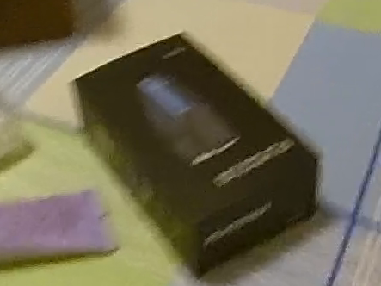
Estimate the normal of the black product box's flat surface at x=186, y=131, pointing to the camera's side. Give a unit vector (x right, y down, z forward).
(-0.03, -0.68, -0.73)
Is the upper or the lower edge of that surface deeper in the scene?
upper
